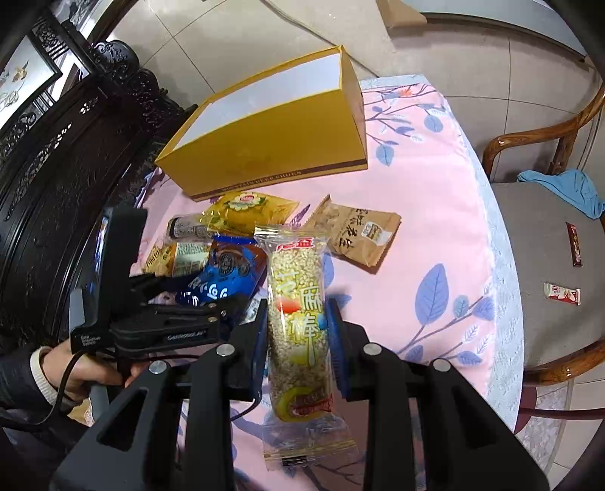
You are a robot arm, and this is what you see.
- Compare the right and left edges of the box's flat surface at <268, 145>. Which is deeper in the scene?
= Left
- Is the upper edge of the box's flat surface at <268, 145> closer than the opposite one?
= Yep
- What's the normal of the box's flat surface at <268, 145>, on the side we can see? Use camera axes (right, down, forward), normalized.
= [-0.15, 0.89, -0.43]
